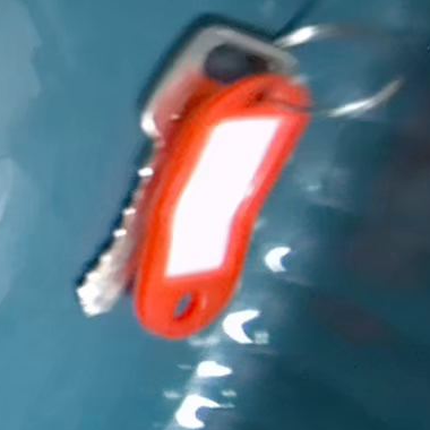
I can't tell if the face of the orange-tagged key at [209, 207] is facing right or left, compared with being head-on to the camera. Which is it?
right
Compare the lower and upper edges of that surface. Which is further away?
lower
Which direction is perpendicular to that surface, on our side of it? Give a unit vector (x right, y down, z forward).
x=0.69, y=0.48, z=-0.54
